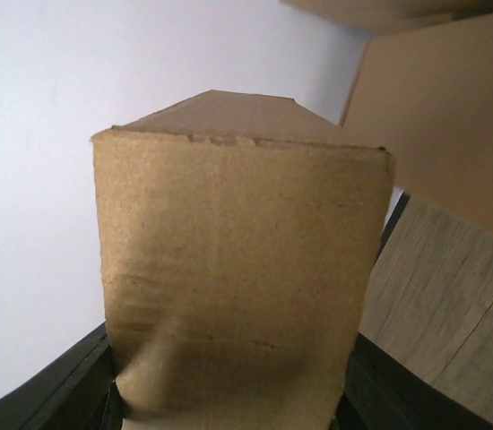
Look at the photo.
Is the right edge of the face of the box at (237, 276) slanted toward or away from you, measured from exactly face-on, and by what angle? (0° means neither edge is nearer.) 2 degrees toward me.
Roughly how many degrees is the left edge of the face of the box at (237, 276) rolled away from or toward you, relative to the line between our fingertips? 4 degrees away from me.
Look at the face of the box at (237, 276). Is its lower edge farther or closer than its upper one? Farther.
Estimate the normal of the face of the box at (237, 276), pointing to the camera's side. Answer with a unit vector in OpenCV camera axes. (-0.01, 0.35, -0.94)
